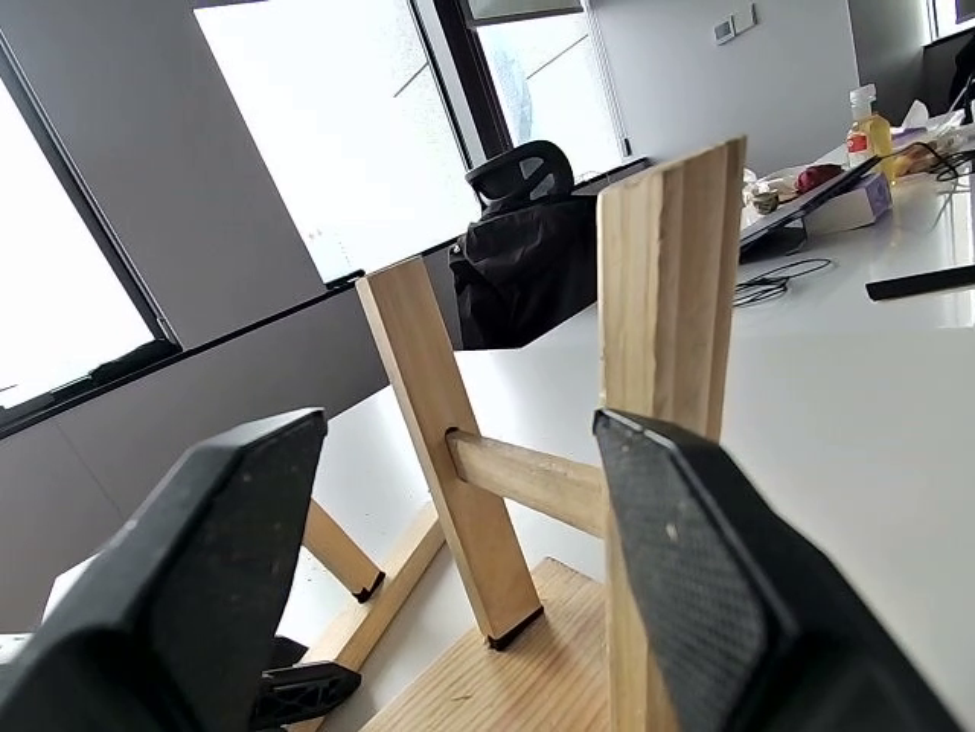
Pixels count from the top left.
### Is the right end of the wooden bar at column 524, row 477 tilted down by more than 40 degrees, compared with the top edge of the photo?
No

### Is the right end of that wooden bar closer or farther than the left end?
Closer

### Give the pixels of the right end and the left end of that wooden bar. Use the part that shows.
column 612, row 509 and column 442, row 447

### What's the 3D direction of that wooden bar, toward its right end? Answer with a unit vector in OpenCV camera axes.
[0.59, 0.04, -0.81]

